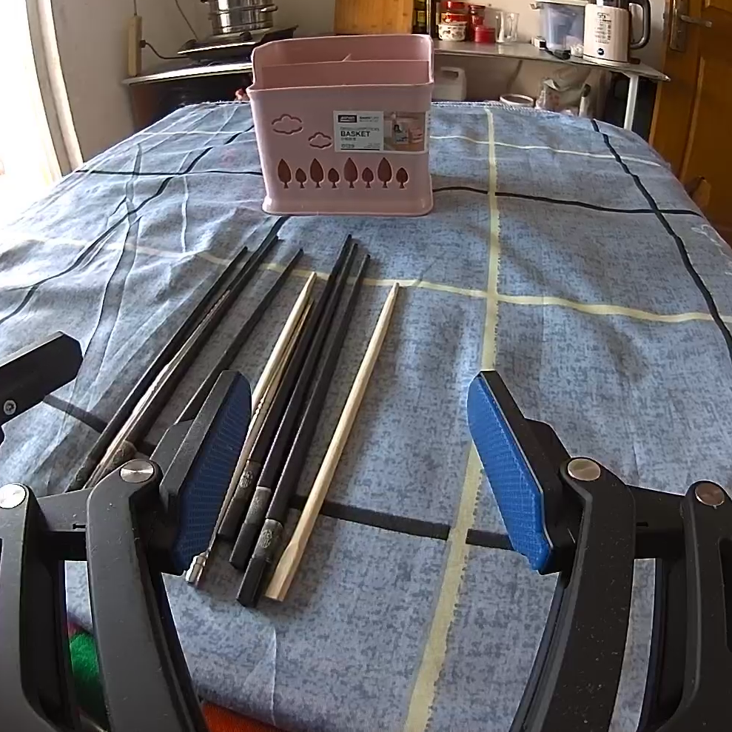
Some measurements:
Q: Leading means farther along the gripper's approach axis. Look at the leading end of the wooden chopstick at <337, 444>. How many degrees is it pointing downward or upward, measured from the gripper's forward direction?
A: Up by 22°.
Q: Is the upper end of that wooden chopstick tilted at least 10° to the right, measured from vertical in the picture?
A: Yes.
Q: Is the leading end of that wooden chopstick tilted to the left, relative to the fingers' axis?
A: No.
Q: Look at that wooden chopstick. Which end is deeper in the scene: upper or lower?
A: Upper.
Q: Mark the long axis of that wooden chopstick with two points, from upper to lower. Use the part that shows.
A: <397, 284> and <273, 599>
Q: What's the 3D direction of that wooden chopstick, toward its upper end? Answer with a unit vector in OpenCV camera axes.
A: (0.27, -0.72, 0.64)
